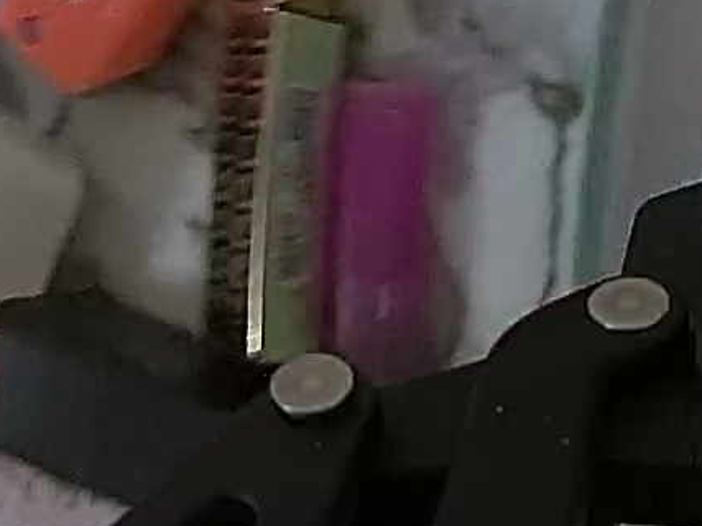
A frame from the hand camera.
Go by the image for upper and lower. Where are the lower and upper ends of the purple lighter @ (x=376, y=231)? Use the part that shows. (x=374, y=380) and (x=384, y=80)
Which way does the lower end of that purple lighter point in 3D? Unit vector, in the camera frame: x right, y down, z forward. [-0.06, 0.99, 0.10]
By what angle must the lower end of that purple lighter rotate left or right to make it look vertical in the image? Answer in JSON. {"turn": "right", "degrees": 2}
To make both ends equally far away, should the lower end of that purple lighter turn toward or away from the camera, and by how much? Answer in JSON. {"turn": "toward", "degrees": 4}
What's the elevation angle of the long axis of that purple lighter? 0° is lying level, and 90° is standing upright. 0°
